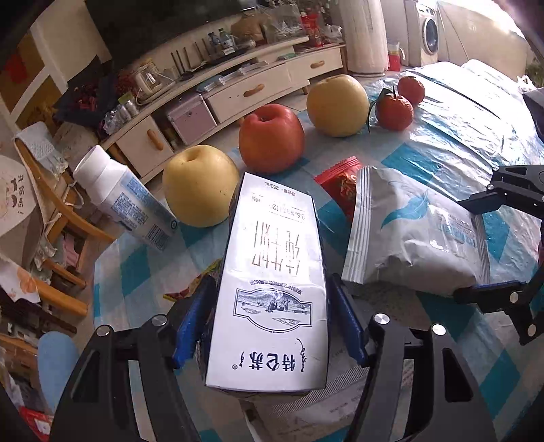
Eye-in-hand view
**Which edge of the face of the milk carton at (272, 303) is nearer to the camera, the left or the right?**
Left.

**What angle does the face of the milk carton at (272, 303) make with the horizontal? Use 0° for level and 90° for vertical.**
36°.

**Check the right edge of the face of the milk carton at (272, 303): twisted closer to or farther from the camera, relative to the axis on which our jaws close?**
Farther.

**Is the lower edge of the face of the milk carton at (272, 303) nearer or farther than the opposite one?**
Nearer.

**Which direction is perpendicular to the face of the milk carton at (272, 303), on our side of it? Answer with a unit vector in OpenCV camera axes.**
(0.33, -0.62, -0.71)

